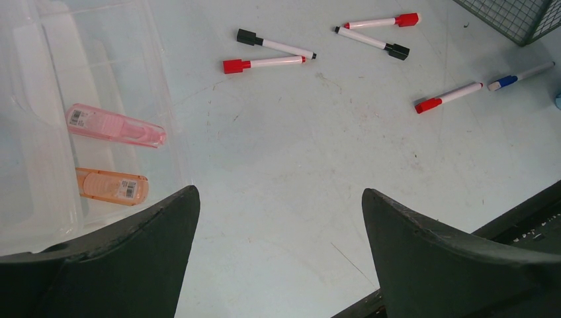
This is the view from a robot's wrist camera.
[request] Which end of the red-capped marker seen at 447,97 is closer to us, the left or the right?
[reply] the left end
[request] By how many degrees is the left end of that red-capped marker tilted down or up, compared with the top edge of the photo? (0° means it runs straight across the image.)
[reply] 20 deg down
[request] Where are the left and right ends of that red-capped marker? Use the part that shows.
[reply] 415,109 and 483,84
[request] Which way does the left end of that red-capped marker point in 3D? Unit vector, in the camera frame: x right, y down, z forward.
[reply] (-0.91, 0.34, -0.23)
